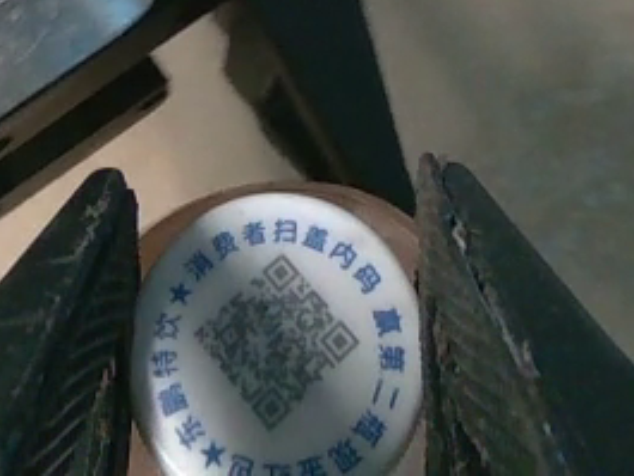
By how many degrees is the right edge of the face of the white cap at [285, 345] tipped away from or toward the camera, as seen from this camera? 1 deg away from the camera
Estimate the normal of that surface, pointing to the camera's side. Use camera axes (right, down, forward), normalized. x=0.05, y=-0.23, z=-0.97
